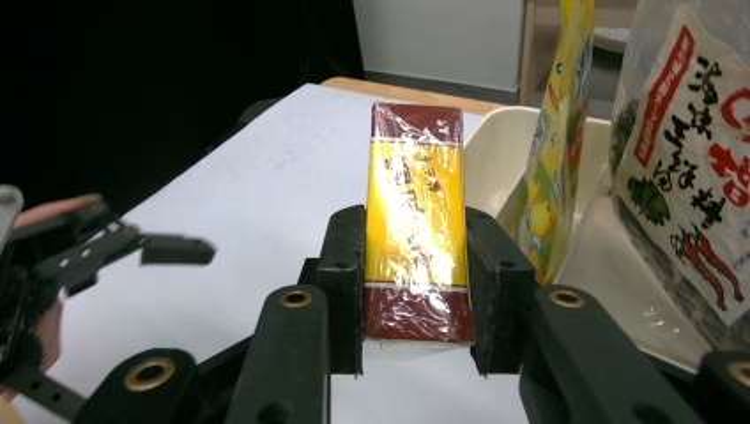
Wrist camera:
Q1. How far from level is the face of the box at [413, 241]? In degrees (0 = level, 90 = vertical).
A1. 21°

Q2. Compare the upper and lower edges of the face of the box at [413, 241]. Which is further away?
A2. the upper edge

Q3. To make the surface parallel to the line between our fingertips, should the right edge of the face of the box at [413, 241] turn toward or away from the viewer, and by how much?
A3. turn it 2° away from the viewer

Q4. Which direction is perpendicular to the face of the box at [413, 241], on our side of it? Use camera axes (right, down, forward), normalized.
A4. x=-0.03, y=-0.43, z=-0.90

